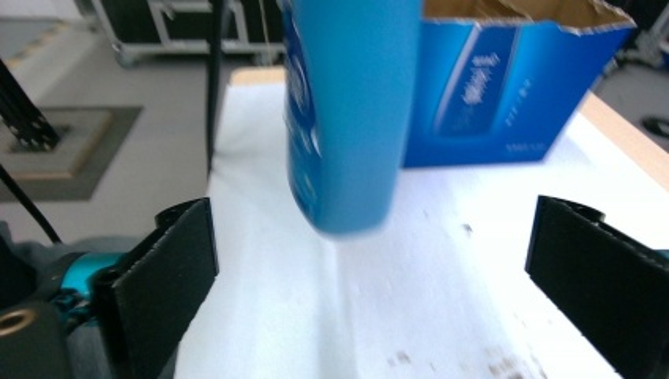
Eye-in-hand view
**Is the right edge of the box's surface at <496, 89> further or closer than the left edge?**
further

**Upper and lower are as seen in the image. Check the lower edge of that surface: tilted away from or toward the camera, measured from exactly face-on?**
away

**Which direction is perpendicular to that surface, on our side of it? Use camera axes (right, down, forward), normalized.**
(0.09, 0.72, -0.68)

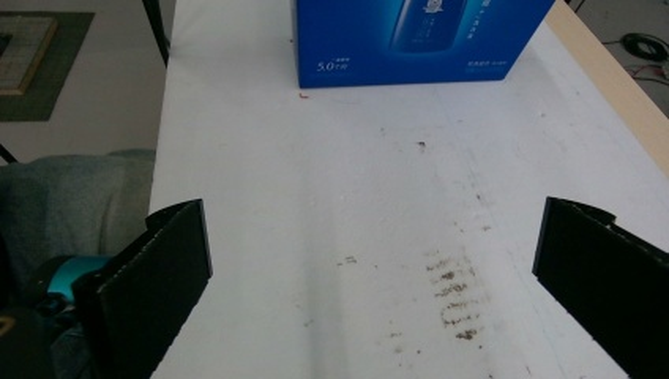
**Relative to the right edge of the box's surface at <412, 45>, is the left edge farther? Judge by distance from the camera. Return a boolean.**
false

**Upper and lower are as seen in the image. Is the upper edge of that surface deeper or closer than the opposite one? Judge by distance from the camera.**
closer

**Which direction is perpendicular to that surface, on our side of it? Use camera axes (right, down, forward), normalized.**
(0.14, 0.85, -0.50)

